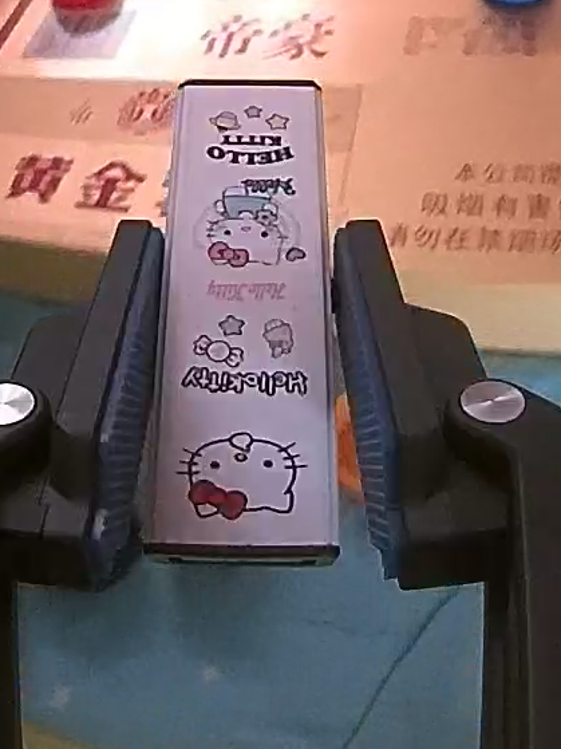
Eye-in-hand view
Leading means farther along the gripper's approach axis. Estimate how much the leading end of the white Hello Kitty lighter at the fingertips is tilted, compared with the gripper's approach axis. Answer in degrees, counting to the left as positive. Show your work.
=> Ends: upper (252,80); lower (243,560)
Axis, lower to upper (right, down, forward): (0.00, -0.96, 0.28)
Fingers: (-0.03, -0.62, 0.78)
Result: -1
